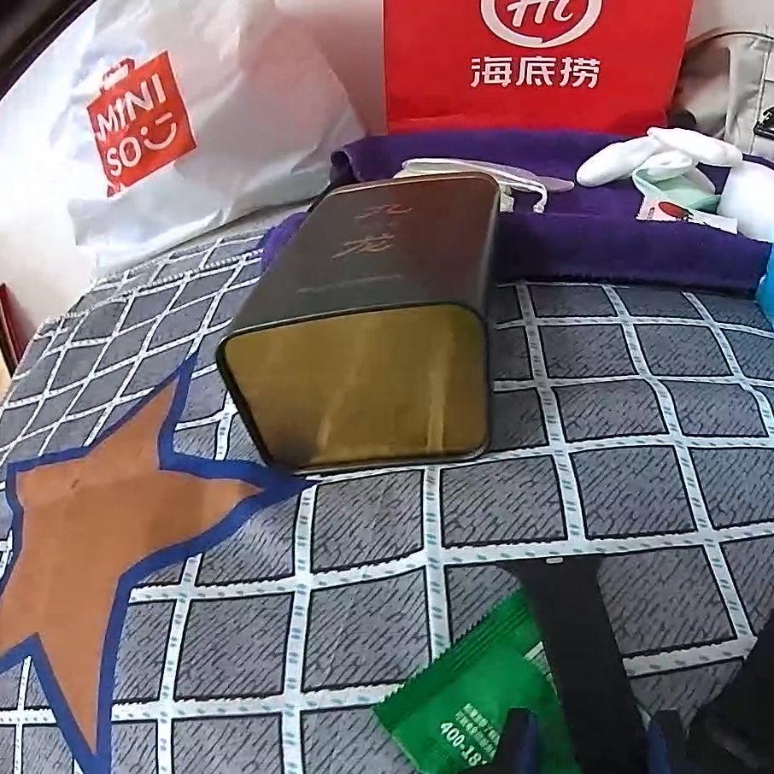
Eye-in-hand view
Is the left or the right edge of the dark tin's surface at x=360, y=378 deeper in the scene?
left
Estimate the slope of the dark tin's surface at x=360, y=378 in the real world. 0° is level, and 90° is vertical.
89°
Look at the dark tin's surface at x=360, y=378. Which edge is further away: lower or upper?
lower
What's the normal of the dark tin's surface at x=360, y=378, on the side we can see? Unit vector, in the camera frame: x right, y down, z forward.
x=-0.12, y=0.66, z=-0.74
